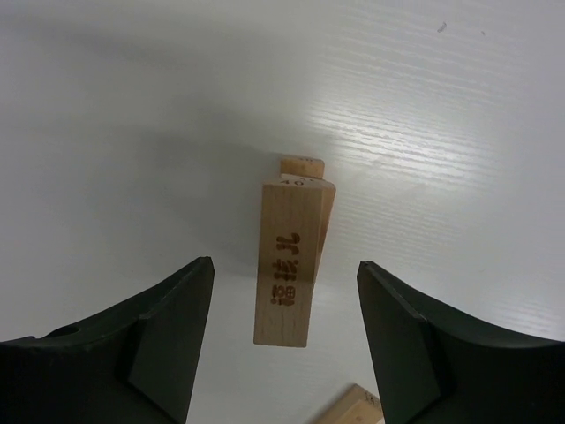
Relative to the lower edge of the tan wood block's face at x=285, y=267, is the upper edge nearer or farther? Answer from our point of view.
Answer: nearer
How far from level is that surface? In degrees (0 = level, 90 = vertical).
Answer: 3°
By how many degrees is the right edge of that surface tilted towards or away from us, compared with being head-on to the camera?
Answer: towards us by 2°
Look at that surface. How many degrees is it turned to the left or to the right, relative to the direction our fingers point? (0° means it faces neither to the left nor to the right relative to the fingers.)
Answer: to the left by 2°
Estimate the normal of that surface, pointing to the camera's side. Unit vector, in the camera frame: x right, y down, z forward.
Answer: (-0.04, 0.23, -0.97)
